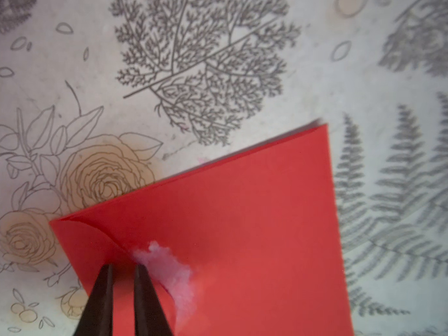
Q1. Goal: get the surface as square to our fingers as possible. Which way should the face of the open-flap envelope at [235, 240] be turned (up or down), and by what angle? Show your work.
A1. Normal (right, down, forward): (0.36, 0.36, -0.86)
Fingers: (-0.35, -0.52, 0.78)
Result: turn it 10 deg down

